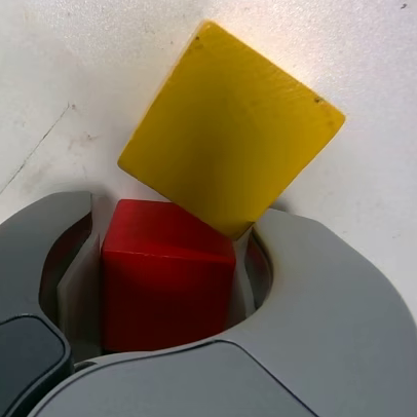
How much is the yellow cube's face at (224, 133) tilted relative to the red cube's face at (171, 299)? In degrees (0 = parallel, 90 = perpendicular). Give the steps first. Normal (right, down, forward): x=0.03, y=0.34, z=-0.94
Other normal: x=0.06, y=0.33, z=-0.94
Result: 2°
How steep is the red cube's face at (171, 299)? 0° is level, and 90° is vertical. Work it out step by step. Normal (right, down, forward): x=0.06, y=0.33, z=-0.94
Up: x=0.05, y=0.42, z=-0.90
Result: 6°
